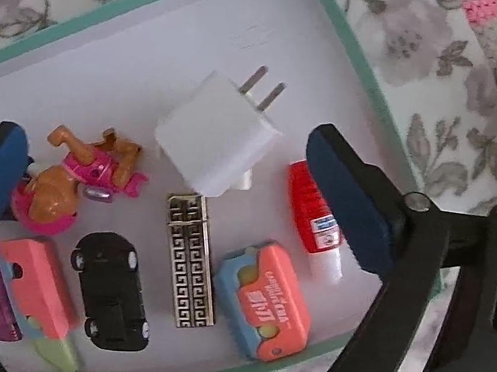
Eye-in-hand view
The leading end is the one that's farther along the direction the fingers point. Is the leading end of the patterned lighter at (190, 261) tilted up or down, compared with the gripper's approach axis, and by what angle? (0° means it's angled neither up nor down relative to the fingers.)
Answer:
Up by 51°.
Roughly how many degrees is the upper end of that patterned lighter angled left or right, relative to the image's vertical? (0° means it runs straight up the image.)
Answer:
Left by 4°.
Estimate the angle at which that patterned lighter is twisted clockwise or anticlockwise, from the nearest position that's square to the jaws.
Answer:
Anticlockwise by 5°.
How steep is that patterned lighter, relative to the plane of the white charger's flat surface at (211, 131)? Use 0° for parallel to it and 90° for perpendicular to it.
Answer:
4°.
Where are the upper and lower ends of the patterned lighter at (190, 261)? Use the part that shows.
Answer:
(185, 193) and (194, 328)
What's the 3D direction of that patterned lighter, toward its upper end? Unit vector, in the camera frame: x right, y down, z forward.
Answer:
x=-0.10, y=-0.99, z=-0.05
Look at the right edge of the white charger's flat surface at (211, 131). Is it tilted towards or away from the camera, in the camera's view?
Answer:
Towards.
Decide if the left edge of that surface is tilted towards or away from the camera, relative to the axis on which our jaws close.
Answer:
Away.
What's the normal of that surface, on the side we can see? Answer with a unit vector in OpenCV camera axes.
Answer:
x=-0.29, y=0.01, z=-0.96
